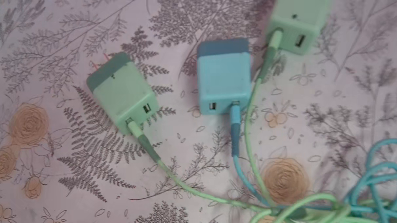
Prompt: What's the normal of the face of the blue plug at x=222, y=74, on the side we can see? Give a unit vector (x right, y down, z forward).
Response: [-0.06, -0.36, -0.93]

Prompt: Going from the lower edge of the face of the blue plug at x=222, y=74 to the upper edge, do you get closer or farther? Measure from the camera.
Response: Farther.

